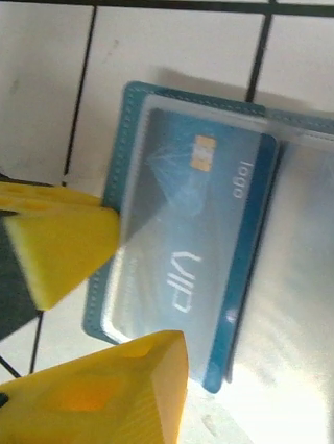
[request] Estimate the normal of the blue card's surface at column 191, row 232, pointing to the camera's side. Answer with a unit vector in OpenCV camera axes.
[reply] x=-0.71, y=0.04, z=-0.70
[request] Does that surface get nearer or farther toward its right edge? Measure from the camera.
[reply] nearer
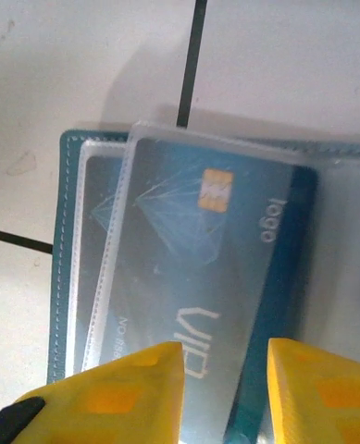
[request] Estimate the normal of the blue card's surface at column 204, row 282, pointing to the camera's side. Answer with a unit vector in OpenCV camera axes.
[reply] x=-0.41, y=0.00, z=-0.91
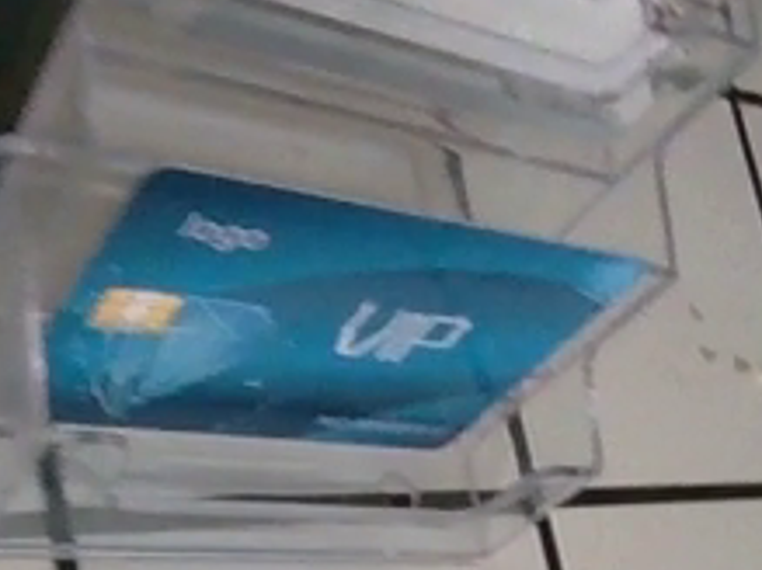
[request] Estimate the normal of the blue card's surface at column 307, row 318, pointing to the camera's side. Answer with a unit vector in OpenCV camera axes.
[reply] x=0.28, y=0.80, z=-0.53
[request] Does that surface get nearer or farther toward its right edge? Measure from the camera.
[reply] farther
